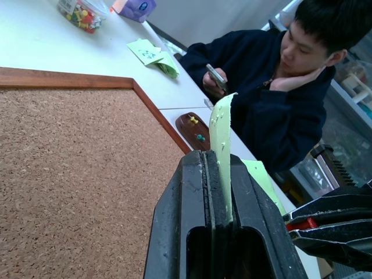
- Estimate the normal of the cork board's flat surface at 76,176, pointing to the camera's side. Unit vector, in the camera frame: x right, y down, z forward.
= x=0.70, y=-0.61, z=-0.38
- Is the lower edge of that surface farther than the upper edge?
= No.
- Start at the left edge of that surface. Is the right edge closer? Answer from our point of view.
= No.
